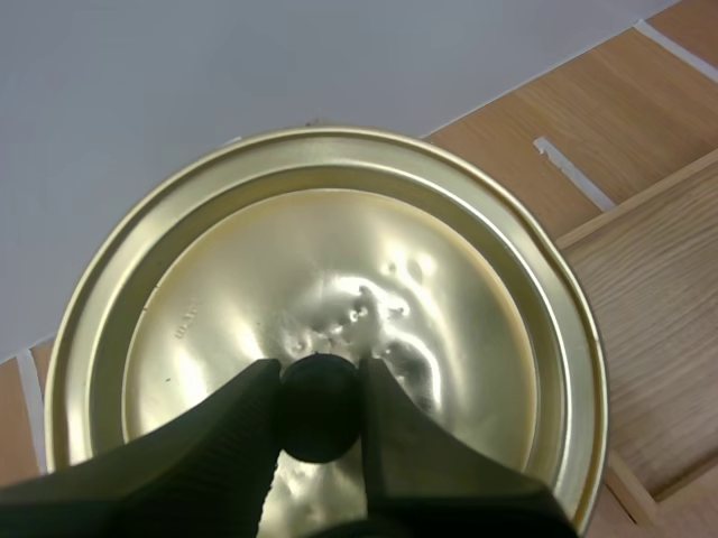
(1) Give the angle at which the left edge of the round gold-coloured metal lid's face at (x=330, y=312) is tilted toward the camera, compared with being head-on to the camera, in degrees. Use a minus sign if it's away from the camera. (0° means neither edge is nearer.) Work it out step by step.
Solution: Normal (right, down, forward): [-0.02, -0.14, -0.99]
Result: -5
